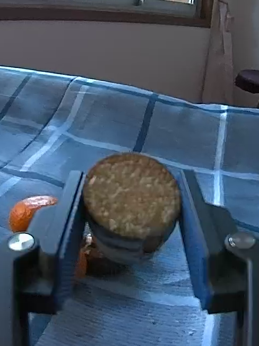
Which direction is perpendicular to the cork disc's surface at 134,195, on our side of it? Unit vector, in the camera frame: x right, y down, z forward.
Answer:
[0.08, -0.53, -0.85]
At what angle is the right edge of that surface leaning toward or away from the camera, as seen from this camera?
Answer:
Away by 6°
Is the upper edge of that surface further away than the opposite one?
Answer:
Yep
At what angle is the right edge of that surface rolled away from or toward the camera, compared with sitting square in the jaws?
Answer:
Away by 4°
